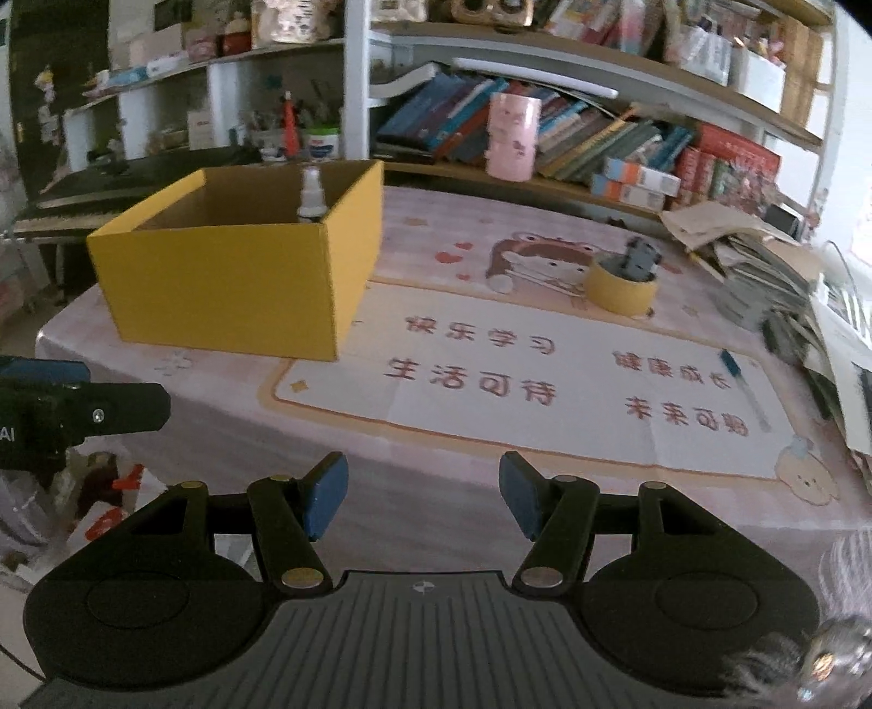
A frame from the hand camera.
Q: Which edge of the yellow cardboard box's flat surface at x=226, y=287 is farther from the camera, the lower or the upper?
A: Lower.
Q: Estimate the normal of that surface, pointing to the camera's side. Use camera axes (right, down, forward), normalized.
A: x=-0.05, y=0.64, z=-0.77
